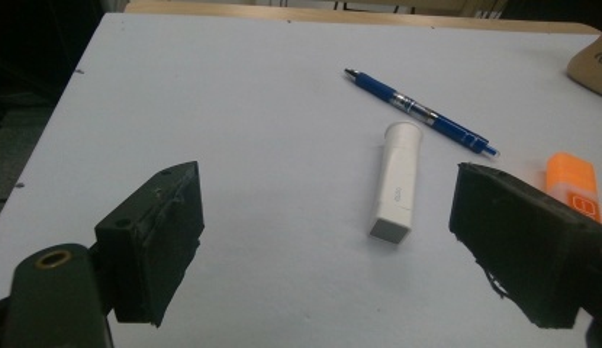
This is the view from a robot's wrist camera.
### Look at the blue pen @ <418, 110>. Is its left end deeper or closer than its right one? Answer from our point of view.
deeper

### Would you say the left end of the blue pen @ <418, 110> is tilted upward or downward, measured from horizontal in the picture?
up

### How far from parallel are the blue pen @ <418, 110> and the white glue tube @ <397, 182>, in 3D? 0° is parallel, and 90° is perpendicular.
64 degrees

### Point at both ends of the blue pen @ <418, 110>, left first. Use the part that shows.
<345, 70> and <498, 155>

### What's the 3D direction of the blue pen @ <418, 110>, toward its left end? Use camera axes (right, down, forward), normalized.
(-0.72, -0.56, 0.40)

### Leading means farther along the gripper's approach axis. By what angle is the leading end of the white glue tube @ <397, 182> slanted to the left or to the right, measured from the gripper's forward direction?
right by 21 degrees

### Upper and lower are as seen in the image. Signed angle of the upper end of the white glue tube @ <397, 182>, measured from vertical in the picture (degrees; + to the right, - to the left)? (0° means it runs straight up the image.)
8

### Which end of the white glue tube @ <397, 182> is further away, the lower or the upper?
upper

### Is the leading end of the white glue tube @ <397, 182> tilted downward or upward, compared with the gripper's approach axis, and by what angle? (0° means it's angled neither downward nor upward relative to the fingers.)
up by 29 degrees

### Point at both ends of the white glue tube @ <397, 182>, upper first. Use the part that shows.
<406, 122> and <389, 241>

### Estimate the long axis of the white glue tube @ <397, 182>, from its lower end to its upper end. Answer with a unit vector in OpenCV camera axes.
(0.30, -0.69, 0.66)

